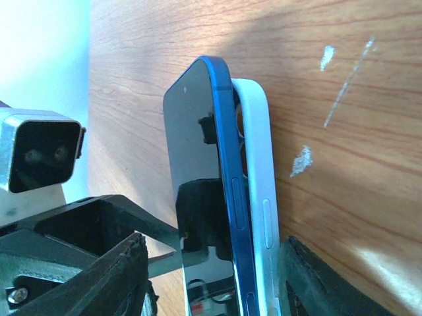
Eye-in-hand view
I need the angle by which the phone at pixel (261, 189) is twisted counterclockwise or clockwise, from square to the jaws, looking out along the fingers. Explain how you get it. Ends: upper (250, 76); lower (272, 315)
Axis, lower to upper (right, down, forward): x=-0.09, y=-1.00, z=0.00
Fingers: x=0.01, y=-0.47, z=0.88
Result: 5° counterclockwise
